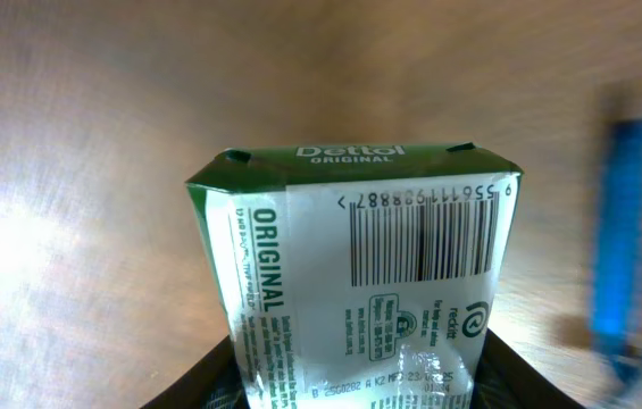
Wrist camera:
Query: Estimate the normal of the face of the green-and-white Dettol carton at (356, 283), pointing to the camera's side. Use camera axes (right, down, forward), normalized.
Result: [0.01, 0.34, -0.94]
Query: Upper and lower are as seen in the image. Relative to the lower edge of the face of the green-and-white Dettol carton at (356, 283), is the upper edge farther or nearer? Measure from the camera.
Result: nearer
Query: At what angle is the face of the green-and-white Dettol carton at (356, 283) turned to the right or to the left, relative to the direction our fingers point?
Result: right by 7 degrees
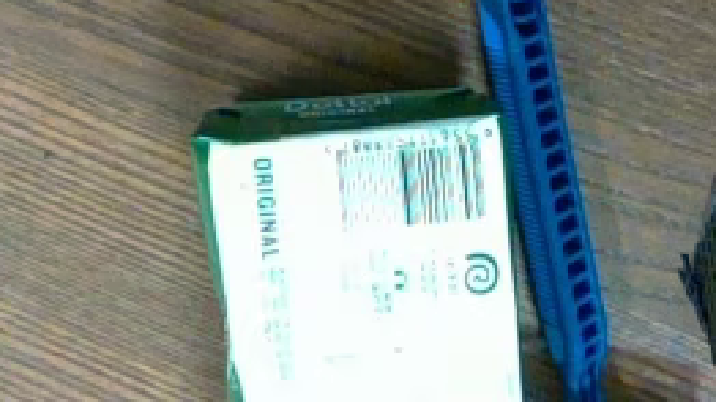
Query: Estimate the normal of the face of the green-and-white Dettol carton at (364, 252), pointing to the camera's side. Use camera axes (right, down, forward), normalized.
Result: [0.11, 0.30, -0.95]
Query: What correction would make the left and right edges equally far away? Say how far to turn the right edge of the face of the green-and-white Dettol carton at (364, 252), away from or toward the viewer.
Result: turn it toward the viewer by 7 degrees
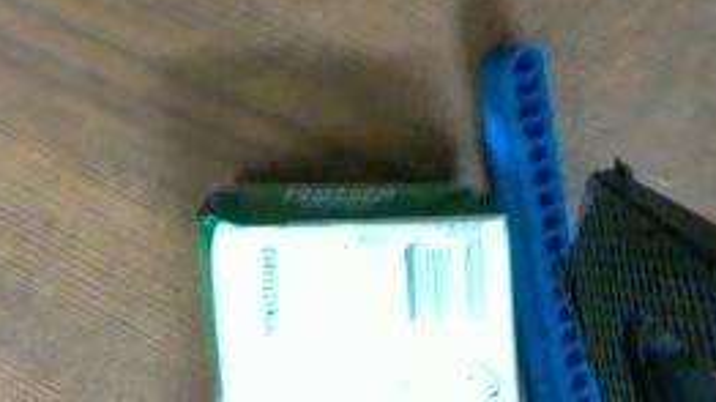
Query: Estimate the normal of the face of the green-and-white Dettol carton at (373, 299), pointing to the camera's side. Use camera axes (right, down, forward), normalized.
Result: [0.15, 0.23, -0.96]
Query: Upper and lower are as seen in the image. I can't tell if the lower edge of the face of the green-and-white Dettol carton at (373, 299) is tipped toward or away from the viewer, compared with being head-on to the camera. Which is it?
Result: away
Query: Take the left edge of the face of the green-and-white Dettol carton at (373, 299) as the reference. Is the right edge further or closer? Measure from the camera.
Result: further
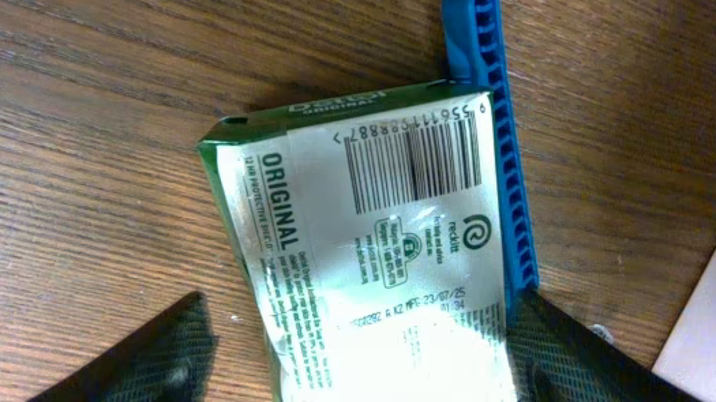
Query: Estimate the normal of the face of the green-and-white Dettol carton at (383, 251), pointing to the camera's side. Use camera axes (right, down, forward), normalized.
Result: [0.20, 0.32, -0.93]
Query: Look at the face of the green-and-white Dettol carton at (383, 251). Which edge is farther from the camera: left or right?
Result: right
